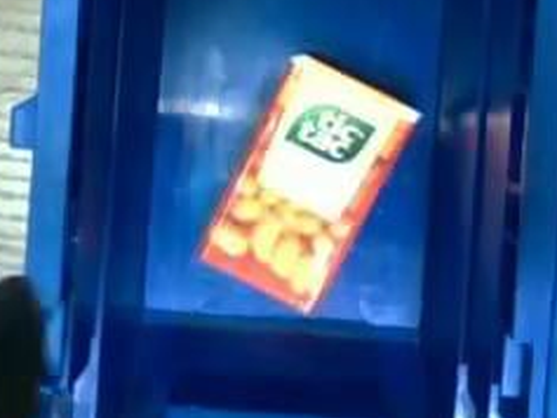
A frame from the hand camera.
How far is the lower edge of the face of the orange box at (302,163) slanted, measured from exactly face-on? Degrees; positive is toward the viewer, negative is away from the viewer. -11
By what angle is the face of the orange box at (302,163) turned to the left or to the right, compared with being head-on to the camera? 7° left.
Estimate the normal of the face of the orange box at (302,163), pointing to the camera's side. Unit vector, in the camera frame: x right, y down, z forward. [-0.15, 0.24, -0.96]
